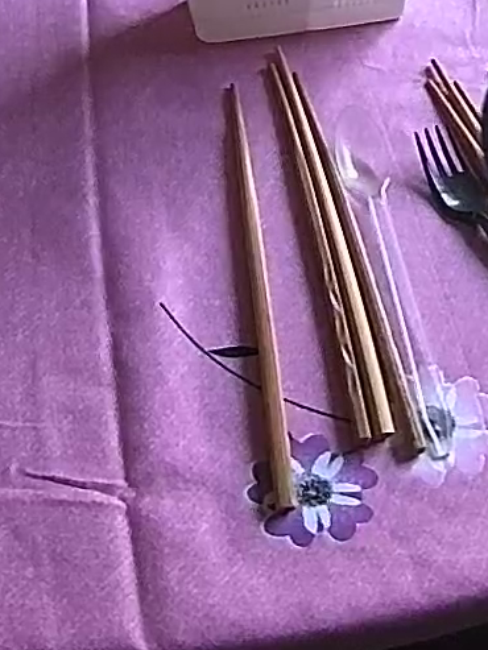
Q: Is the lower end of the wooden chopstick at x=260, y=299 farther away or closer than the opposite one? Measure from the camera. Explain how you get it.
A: Ends: lower x=283, y=510; upper x=233, y=84
Axis, upper to lower (right, down, forward): (0.09, 0.87, -0.49)
Result: closer
